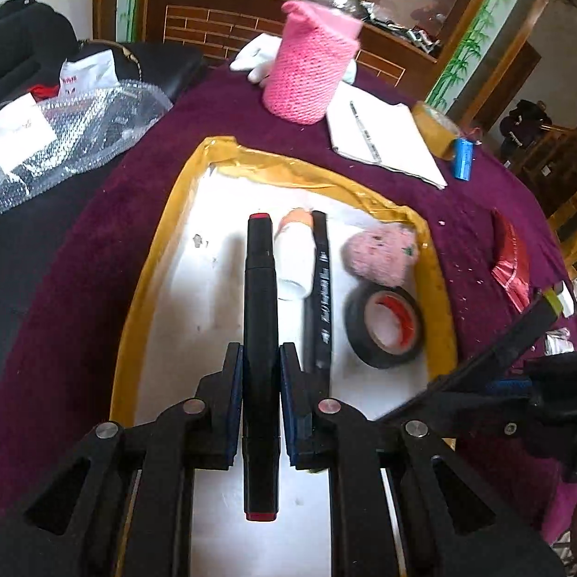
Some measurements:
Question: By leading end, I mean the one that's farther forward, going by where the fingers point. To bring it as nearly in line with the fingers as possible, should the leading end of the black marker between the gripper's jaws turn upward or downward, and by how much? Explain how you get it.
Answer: Ends: upper (259, 213); lower (263, 521)
Axis, lower to upper (right, down, forward): x=-0.05, y=-0.91, z=0.41
Fingers: x=-0.10, y=-0.30, z=0.95
Result: Turn it 49° down

